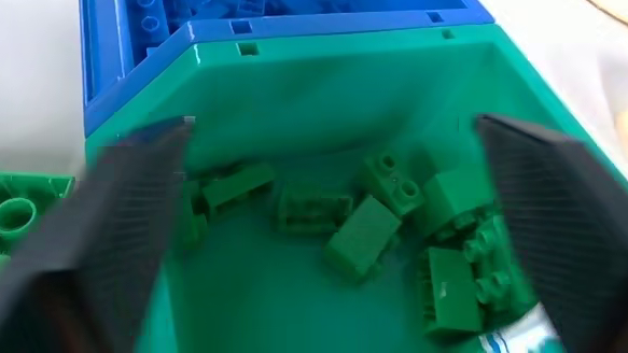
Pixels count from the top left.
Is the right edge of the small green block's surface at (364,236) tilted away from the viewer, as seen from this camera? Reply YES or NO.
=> YES
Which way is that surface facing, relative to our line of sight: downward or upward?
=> Upward
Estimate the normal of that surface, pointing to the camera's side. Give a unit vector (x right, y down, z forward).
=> x=0.30, y=-0.35, z=-0.89
